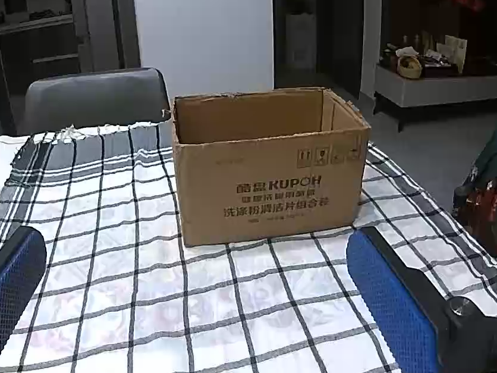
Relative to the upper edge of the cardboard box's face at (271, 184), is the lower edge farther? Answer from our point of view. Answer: Yep
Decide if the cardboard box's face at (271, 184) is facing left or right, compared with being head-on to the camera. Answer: Right
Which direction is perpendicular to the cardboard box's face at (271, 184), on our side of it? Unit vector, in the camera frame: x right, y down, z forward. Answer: [0.18, 0.58, -0.80]
